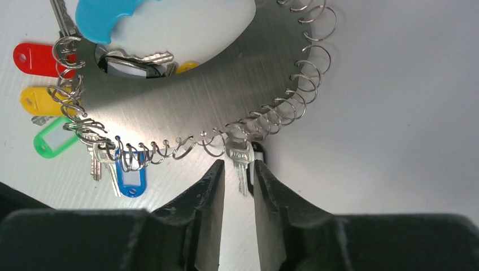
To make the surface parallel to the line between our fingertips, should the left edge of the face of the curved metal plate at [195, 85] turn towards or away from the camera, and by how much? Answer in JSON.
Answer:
{"turn": "towards", "degrees": 4}
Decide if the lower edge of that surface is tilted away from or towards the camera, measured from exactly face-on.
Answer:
Away
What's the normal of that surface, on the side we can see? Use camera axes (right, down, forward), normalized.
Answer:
[-0.06, 0.34, -0.94]
